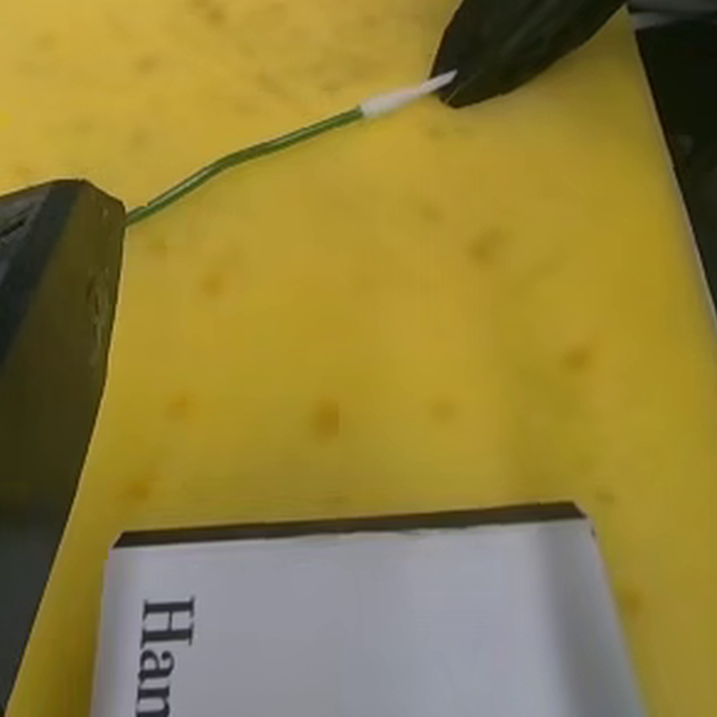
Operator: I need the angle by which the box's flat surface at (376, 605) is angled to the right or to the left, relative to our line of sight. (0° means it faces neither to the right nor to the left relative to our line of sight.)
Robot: 1 degree left
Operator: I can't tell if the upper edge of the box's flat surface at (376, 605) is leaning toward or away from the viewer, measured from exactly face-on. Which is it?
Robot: away
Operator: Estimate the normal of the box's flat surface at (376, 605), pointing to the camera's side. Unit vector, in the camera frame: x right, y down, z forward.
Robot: x=-0.02, y=-0.63, z=-0.78
